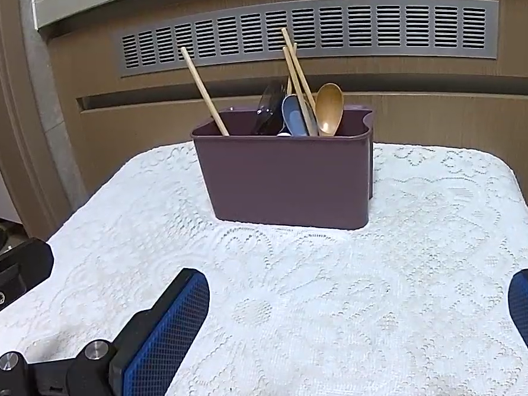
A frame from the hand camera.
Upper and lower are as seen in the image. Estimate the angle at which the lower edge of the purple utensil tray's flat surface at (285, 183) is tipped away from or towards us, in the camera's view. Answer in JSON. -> {"direction": "away", "degrees": 32}
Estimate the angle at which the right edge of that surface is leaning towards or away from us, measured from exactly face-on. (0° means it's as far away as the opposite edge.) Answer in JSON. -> {"direction": "towards", "degrees": 20}
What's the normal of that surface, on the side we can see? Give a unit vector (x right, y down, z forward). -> x=-0.33, y=0.54, z=-0.77
